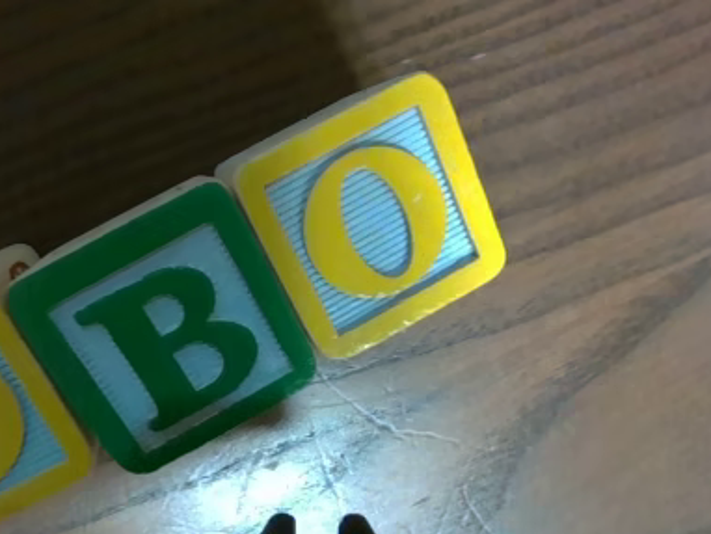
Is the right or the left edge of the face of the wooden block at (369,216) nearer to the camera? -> The left edge
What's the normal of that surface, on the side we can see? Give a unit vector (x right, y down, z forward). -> x=0.30, y=0.14, z=-0.94
